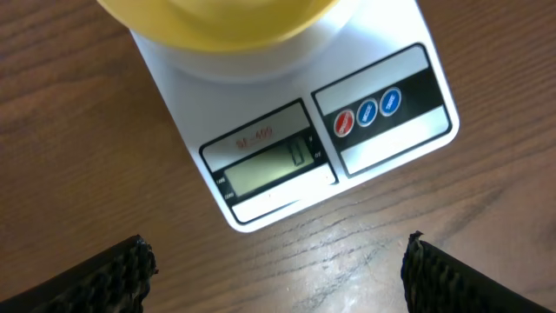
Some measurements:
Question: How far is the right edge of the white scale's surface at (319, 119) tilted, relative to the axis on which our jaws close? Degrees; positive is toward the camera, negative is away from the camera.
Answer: 0

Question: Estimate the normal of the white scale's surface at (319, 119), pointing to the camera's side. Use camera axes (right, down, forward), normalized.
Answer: [-0.01, 0.19, -0.98]

